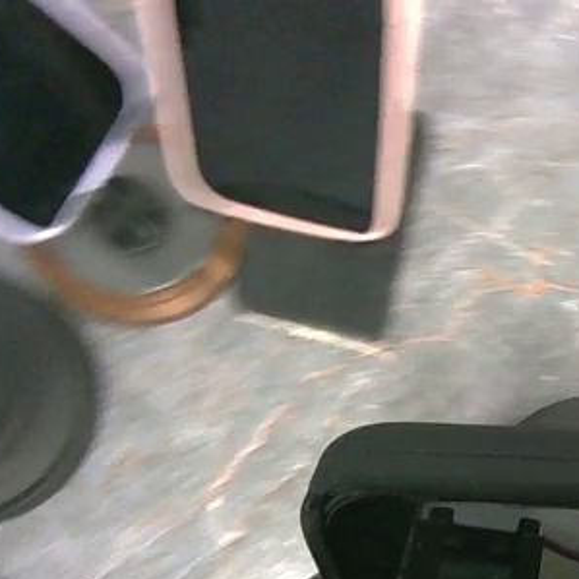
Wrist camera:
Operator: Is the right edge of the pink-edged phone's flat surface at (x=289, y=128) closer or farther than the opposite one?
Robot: Closer.
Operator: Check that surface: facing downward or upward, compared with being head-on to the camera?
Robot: Down.
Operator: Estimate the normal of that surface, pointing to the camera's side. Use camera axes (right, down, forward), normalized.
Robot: x=-0.29, y=0.65, z=-0.70
